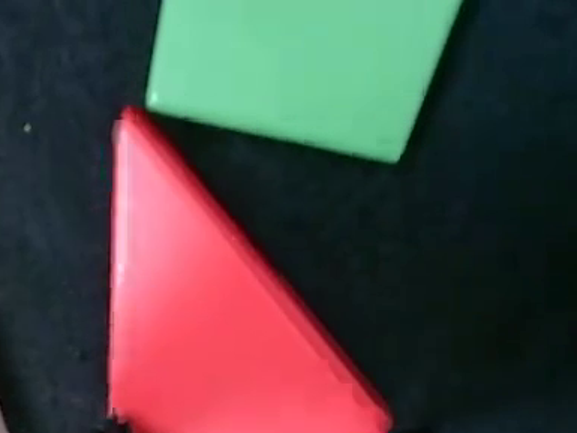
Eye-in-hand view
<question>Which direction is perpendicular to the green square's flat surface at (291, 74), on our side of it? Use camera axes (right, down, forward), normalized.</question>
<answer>[0.10, 0.37, -0.92]</answer>
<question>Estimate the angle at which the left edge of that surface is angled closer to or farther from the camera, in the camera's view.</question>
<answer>6° closer to the camera</answer>
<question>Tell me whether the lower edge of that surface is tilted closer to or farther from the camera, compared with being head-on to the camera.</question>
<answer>Farther from the camera</answer>
